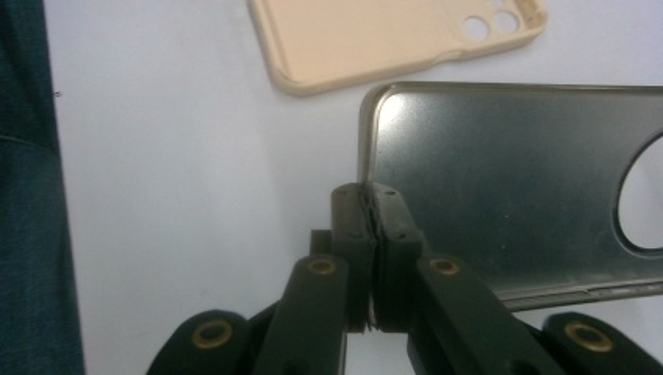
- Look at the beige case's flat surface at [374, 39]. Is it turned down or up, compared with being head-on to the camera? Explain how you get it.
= Normal (right, down, forward): [0.09, -0.23, -0.97]
Result: Up
